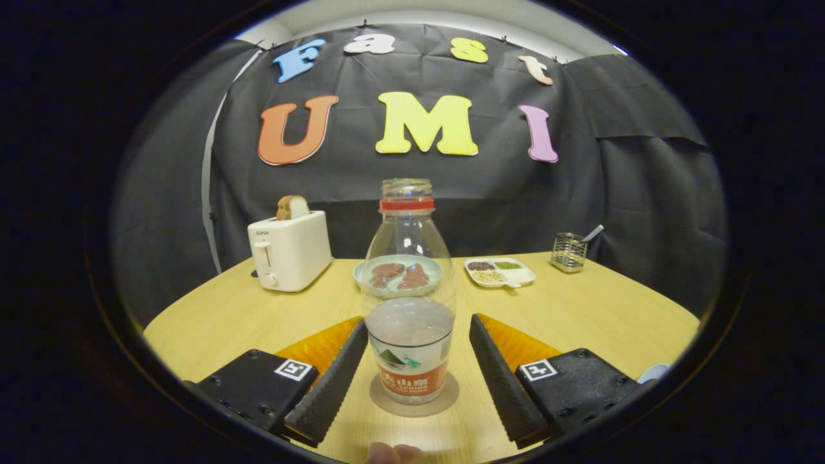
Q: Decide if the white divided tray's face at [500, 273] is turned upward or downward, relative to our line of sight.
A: Upward
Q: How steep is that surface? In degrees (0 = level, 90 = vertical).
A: 1°
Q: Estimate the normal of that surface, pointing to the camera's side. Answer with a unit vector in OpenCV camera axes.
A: (-0.04, -0.97, -0.22)
